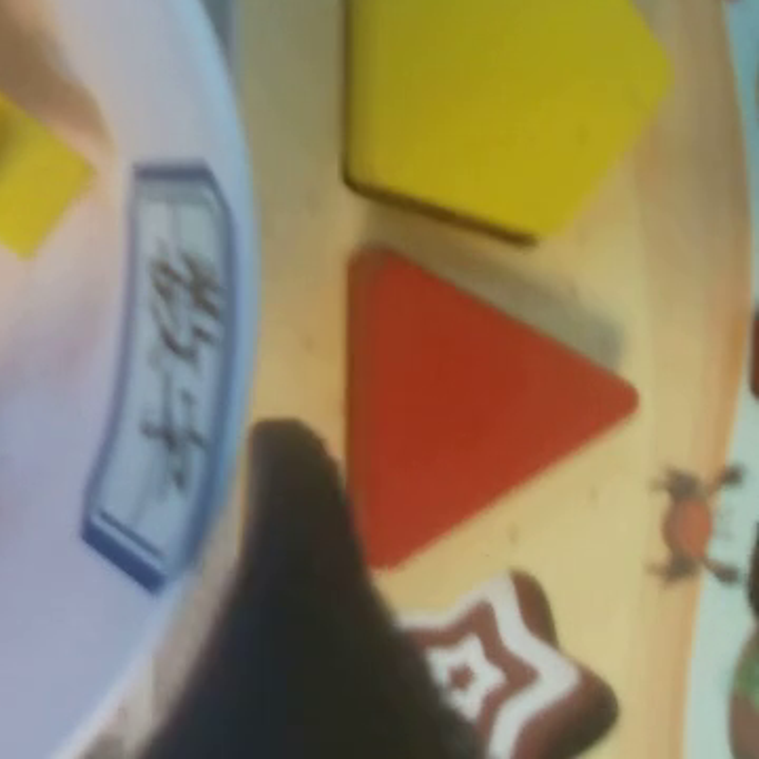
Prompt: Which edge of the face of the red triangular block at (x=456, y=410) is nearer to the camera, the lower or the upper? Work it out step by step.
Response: Normal (right, down, forward): x=0.29, y=0.15, z=-0.95
Result: upper

